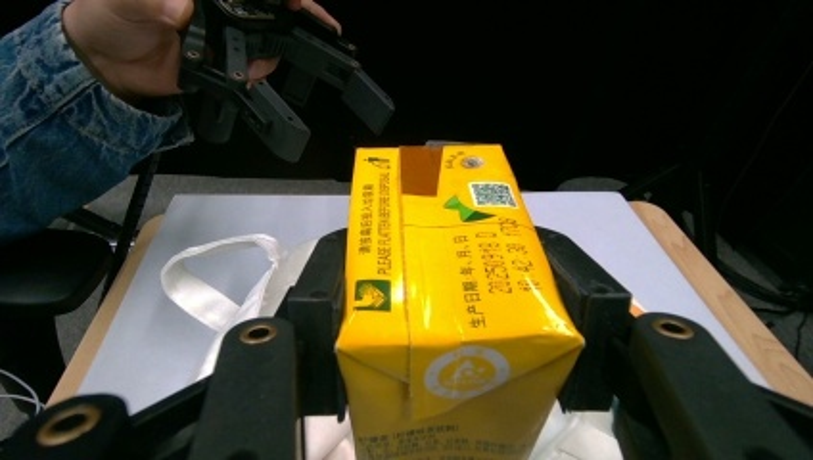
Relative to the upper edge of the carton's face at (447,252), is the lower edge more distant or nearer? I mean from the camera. Nearer.
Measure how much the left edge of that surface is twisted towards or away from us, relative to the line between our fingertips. Away from us by 1°.
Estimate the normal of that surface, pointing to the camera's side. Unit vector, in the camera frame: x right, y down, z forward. [0.00, -0.73, -0.69]
